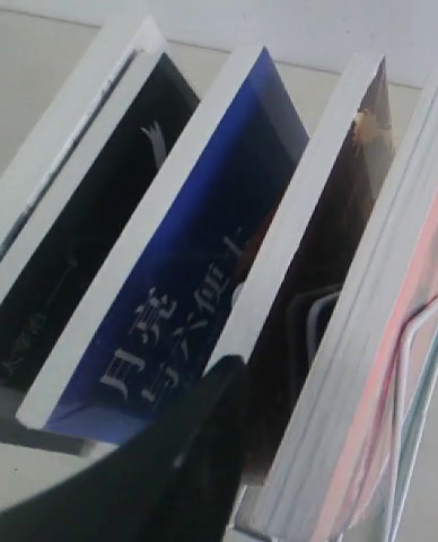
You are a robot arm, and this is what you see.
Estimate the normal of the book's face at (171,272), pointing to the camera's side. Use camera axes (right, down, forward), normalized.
x=0.80, y=0.27, z=-0.54
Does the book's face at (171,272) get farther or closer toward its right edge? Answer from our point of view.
farther
